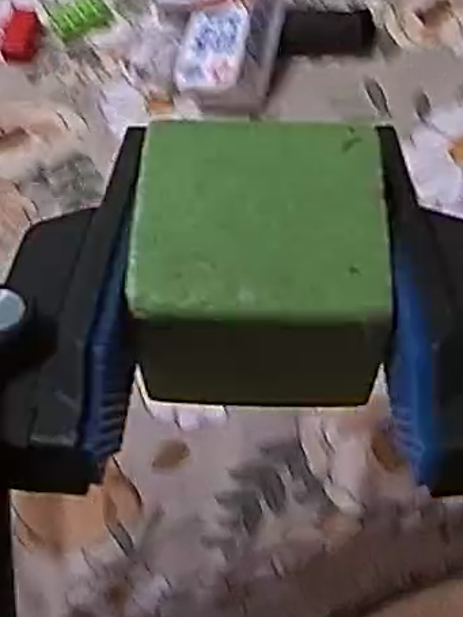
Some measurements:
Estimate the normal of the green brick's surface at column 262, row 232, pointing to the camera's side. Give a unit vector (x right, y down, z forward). x=0.02, y=-0.41, z=-0.91
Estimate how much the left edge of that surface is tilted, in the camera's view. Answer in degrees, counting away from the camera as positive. -3
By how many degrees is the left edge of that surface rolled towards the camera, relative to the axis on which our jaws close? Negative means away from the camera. 2
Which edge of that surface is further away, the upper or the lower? Upper
